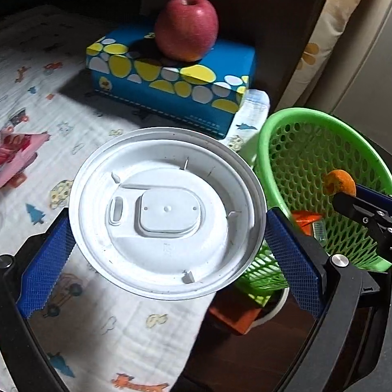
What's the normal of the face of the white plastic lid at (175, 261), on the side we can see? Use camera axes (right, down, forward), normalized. x=0.18, y=-0.42, z=-0.89
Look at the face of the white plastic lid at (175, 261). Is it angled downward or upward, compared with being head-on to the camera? upward
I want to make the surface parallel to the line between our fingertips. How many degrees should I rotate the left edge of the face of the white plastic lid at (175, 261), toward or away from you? turn it away from me by 4 degrees
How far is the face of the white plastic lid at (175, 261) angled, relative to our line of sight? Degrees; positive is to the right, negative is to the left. 6
